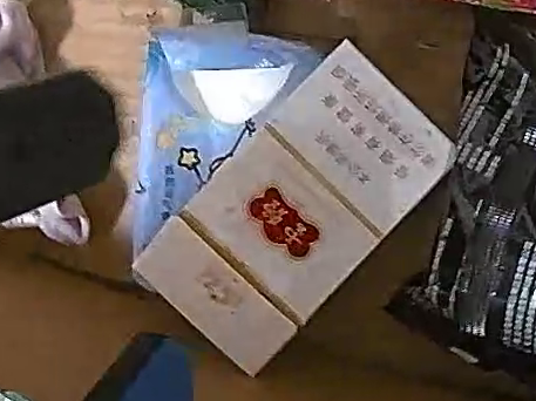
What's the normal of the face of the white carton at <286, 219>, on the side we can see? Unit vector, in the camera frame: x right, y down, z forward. x=-0.09, y=0.04, z=-1.00
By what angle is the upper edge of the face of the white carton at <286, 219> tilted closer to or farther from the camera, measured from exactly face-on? closer by 4°
